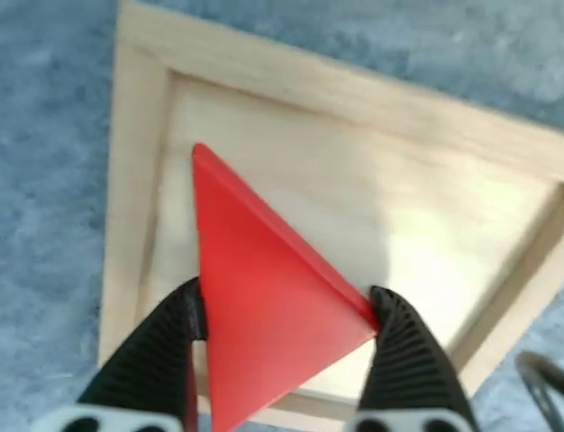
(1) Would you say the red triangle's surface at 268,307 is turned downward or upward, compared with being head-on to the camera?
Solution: down
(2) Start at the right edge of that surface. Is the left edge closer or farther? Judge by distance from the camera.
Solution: farther
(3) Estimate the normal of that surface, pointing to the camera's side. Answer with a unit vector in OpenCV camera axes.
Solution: (-0.11, 0.42, -0.90)
